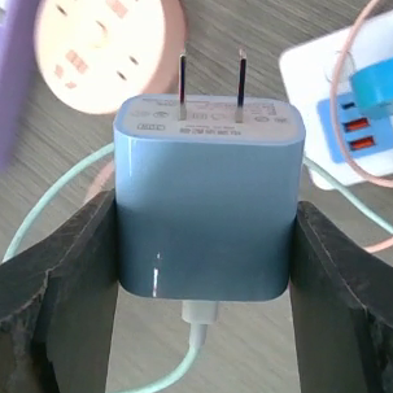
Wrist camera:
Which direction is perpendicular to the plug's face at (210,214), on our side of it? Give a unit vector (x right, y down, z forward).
[-0.04, 0.47, -0.88]

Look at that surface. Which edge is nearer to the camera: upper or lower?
Upper

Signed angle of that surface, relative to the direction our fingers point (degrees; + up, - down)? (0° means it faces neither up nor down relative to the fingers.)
28

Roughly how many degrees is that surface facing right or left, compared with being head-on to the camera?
Left by 1°

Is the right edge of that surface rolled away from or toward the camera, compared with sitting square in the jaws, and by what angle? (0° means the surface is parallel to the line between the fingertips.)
0°

